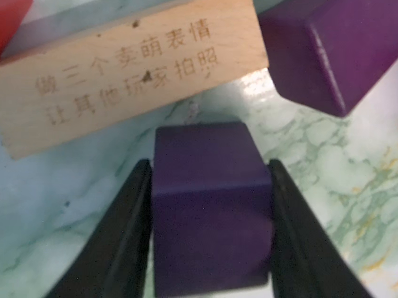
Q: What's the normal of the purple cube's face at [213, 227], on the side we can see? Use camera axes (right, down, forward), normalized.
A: [0.14, 0.46, -0.88]
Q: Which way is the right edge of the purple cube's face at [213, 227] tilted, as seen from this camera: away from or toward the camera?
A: Away.
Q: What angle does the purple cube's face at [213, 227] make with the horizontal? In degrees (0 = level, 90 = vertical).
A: 4°.
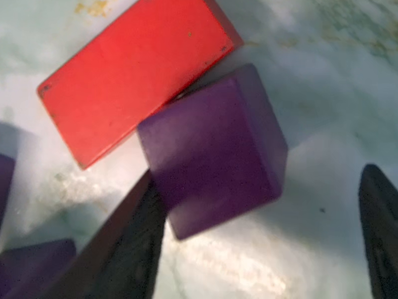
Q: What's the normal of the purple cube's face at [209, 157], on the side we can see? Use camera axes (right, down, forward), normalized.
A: [-0.28, 0.32, -0.90]
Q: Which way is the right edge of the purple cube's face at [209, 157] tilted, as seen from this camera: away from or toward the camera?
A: Toward.
